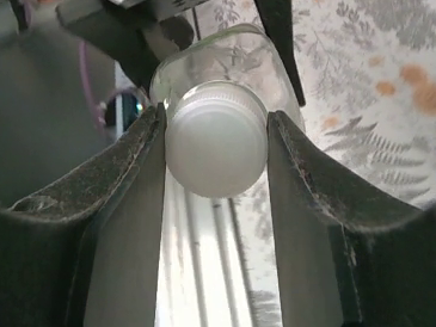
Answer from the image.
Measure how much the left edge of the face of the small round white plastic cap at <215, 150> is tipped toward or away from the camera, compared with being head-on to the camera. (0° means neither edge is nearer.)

Toward the camera by 2°.

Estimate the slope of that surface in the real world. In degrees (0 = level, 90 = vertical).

64°.

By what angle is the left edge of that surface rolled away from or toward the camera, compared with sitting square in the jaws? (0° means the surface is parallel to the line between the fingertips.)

Toward the camera by 3°.

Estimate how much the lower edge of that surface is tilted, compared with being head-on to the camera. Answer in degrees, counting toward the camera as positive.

-32

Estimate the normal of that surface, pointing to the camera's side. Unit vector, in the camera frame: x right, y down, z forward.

[0.03, 0.55, -0.84]

